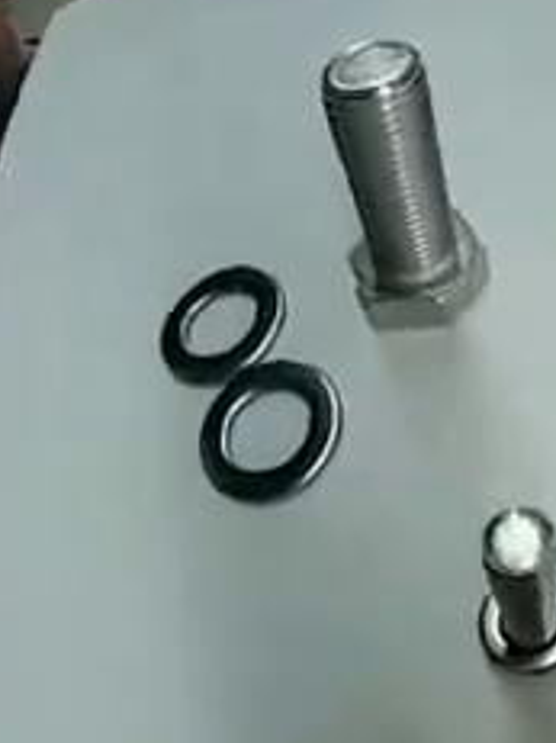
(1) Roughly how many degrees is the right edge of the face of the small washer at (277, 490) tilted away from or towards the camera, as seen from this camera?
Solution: 23 degrees towards
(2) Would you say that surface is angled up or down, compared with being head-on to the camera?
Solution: Up
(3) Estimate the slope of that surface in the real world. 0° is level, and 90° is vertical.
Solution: 0 degrees
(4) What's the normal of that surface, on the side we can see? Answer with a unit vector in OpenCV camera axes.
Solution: x=-0.36, y=-0.51, z=-0.78
